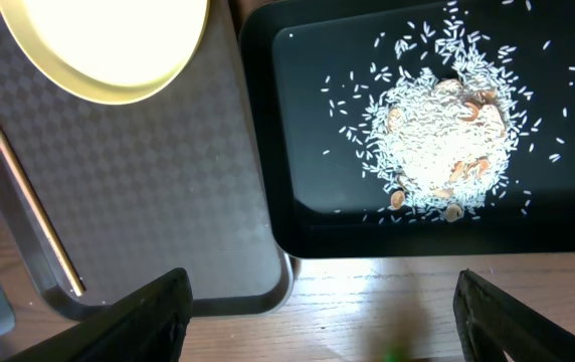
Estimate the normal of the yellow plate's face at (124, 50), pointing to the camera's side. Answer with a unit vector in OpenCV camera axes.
(-0.25, 0.29, -0.92)
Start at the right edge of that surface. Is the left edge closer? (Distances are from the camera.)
no
